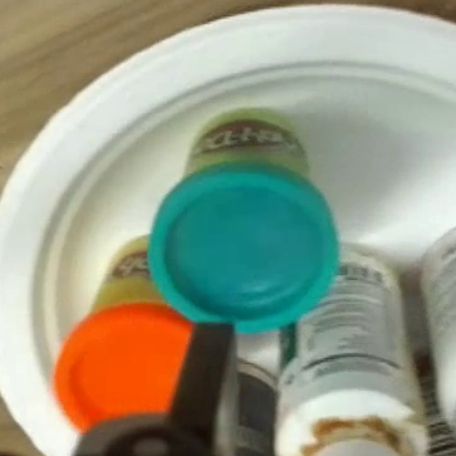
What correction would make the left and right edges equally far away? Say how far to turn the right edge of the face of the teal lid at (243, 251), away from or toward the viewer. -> turn it away from the viewer by 6 degrees
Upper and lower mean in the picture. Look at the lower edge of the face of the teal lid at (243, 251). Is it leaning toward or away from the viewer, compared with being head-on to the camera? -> away
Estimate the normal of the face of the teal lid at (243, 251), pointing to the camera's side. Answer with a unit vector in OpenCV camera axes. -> [-0.11, 0.41, -0.91]
